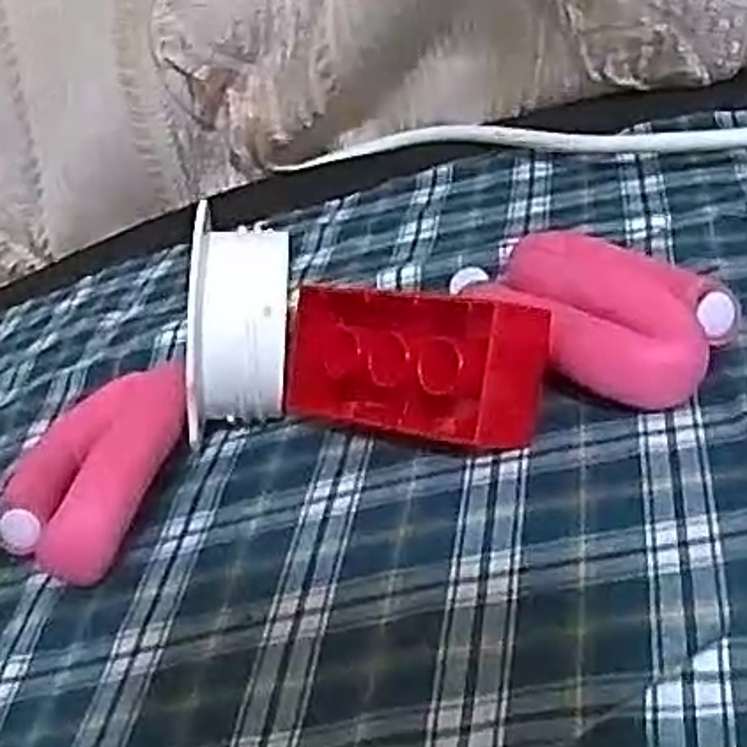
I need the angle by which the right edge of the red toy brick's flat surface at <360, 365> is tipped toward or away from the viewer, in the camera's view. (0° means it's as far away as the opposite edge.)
44 degrees toward
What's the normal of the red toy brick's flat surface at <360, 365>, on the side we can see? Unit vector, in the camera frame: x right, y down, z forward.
x=-0.69, y=0.02, z=-0.73
